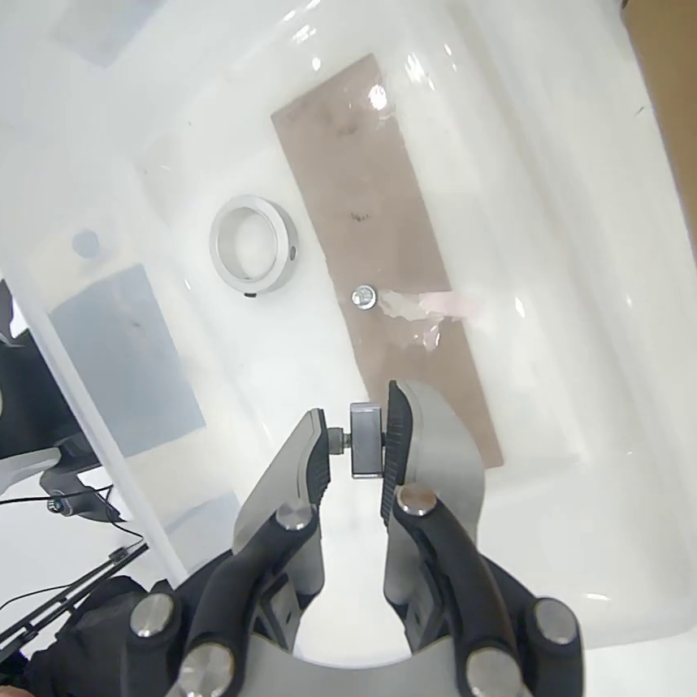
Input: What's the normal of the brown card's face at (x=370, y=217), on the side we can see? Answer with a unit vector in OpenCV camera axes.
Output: [-0.26, 0.11, -0.96]
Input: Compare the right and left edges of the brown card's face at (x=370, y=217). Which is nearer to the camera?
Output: Right.
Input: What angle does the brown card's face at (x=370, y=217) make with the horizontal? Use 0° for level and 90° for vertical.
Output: 1°.
